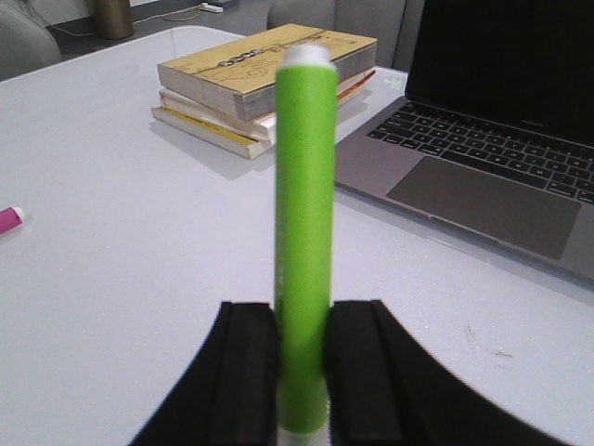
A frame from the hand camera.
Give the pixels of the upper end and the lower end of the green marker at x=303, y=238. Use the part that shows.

x=308, y=44 and x=298, y=443

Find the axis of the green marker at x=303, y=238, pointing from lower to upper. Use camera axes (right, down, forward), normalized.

x=0.02, y=-0.97, z=-0.23

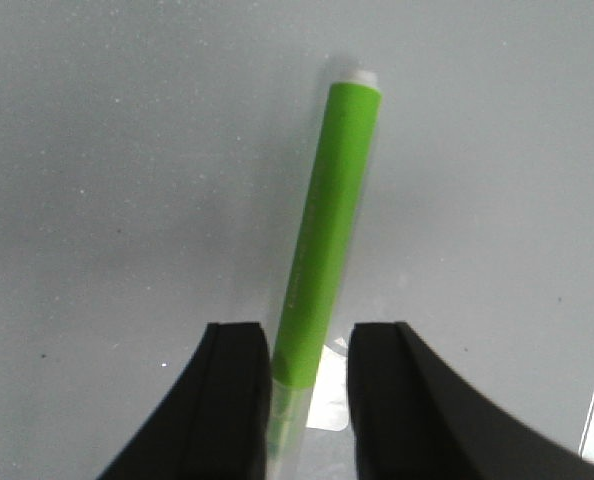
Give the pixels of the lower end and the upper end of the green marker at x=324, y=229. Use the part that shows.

x=289, y=388 and x=359, y=70

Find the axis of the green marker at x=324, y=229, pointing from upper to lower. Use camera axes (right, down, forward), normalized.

x=-0.21, y=0.97, z=0.11

